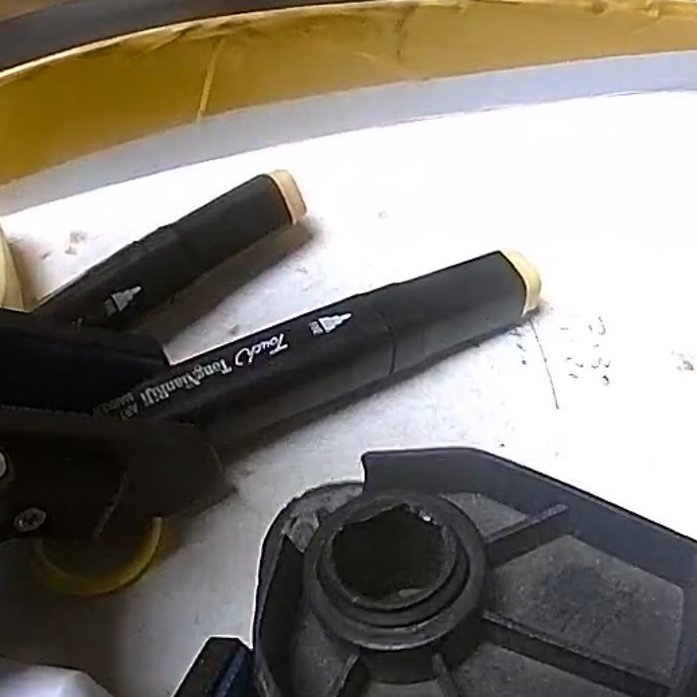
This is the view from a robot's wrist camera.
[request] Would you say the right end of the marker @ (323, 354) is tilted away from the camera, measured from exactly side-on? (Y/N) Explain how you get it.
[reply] Ends: right (540, 280); left (109, 435)
Axis, left to right (right, down, forward): [0.87, -0.31, 0.37]
Result: Y
